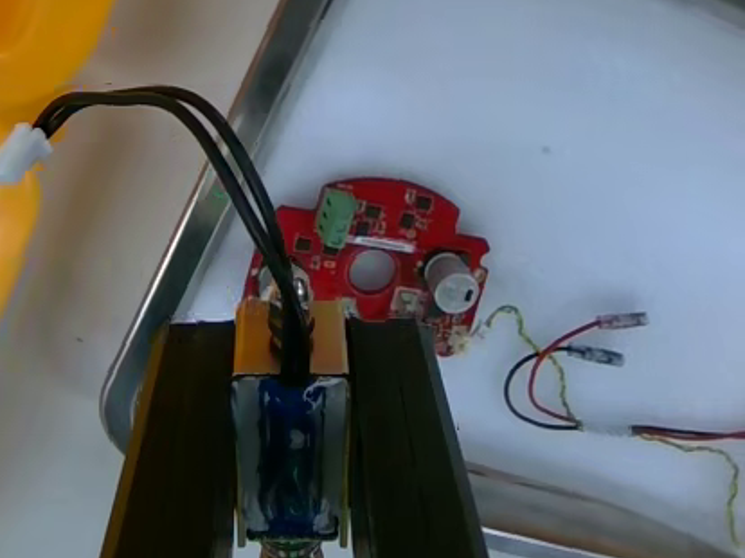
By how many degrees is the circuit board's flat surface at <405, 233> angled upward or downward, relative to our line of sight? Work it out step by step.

Normal (right, down, forward): x=0.22, y=0.51, z=-0.83
Result: Down by 29 degrees

